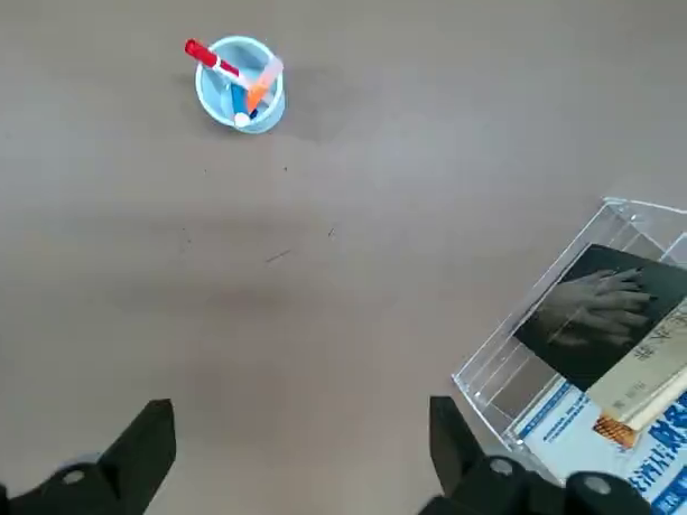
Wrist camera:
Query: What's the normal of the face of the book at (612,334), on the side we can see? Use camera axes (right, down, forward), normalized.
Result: [-0.75, -0.62, -0.23]
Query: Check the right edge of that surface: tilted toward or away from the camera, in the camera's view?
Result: toward
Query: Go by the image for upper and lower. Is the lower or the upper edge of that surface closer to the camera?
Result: lower
